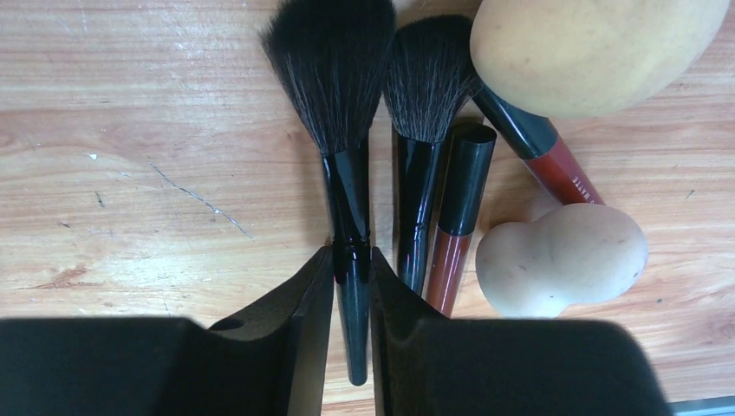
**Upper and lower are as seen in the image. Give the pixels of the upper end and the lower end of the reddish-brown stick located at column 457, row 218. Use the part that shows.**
column 475, row 122 and column 438, row 314

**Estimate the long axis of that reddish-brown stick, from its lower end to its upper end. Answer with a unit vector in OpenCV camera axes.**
x=-0.01, y=-0.77, z=-0.64

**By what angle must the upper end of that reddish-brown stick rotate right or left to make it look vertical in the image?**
turn it left by 11°

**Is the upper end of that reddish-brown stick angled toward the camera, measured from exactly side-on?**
yes

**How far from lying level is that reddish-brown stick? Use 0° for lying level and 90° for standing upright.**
0°

